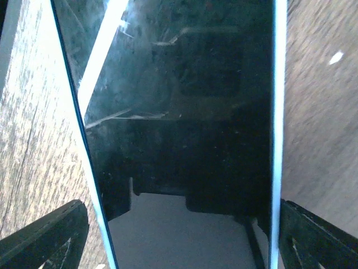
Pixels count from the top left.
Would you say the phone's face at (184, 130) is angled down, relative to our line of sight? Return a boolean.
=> True
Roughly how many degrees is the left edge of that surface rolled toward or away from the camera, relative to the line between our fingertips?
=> 5° away from the camera.
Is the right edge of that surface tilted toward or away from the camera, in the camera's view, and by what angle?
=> 4° toward the camera.
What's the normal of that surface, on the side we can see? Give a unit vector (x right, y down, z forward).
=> x=-0.10, y=0.27, z=-0.96
